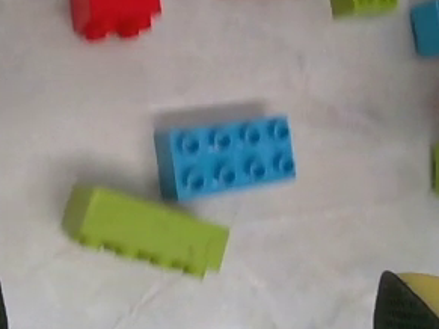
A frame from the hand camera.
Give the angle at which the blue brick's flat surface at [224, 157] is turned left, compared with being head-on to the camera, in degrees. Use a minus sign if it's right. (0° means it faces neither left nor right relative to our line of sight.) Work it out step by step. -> Normal (right, down, forward): x=0.44, y=-0.05, z=-0.90
Result: -27
